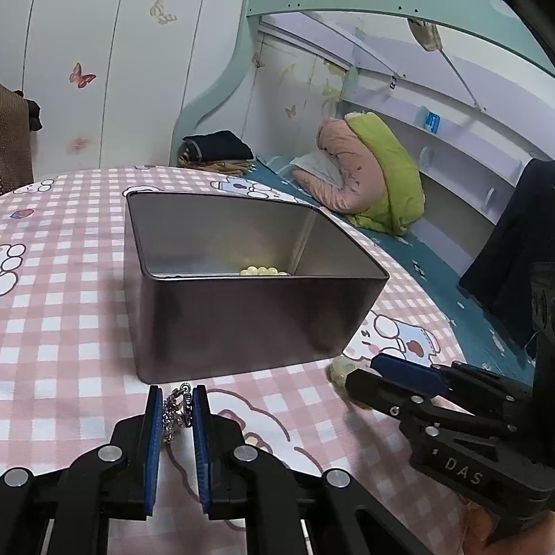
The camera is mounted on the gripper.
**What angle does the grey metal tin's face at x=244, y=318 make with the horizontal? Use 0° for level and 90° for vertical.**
90 degrees

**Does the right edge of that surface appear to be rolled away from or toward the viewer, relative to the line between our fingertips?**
away

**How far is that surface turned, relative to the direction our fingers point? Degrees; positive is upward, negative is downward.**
-30

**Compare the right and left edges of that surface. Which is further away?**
right

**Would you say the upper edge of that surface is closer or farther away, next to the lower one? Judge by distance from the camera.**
closer

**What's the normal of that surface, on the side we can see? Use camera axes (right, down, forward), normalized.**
(0.43, 0.60, -0.67)

